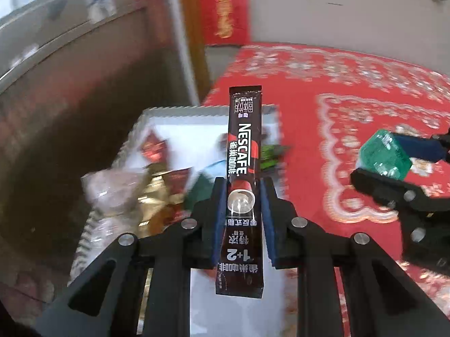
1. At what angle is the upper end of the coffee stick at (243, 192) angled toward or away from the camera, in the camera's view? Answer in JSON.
{"direction": "away", "degrees": 27}
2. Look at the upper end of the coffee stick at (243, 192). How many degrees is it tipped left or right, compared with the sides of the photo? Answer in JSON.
{"direction": "right", "degrees": 2}
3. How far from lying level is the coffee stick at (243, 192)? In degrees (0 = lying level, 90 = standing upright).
10 degrees.
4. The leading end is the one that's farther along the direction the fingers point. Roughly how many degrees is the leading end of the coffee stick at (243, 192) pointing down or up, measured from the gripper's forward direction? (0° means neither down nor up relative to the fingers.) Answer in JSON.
{"direction": "up", "degrees": 37}
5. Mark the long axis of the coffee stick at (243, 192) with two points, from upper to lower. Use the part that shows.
(246, 85) and (240, 298)
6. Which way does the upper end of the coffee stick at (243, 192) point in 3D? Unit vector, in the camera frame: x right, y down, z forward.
[0.07, -0.89, 0.44]
